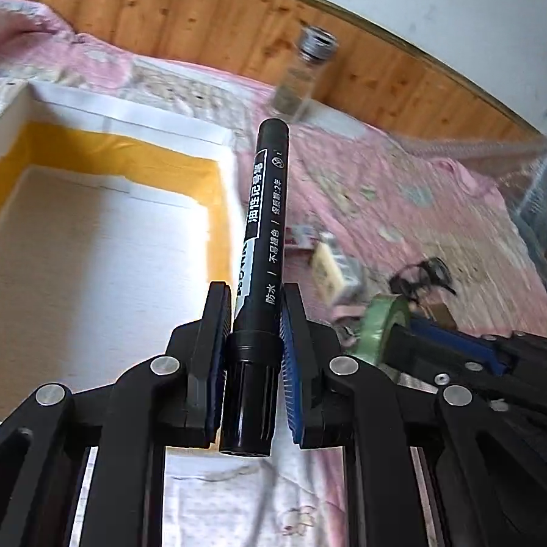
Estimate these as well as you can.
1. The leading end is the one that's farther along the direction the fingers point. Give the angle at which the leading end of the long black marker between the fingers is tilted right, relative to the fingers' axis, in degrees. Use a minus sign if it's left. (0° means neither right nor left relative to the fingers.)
6
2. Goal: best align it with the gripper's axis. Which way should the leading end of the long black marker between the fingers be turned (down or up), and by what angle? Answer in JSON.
{"turn": "down", "degrees": 34}
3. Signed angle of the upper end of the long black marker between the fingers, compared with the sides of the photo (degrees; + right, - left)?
4
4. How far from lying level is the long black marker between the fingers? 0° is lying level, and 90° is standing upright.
9 degrees
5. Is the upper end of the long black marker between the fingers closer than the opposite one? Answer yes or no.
No
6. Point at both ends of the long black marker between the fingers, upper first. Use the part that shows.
[273, 118] and [247, 455]
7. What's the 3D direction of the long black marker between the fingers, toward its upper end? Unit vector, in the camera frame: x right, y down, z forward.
(0.05, -0.87, 0.49)
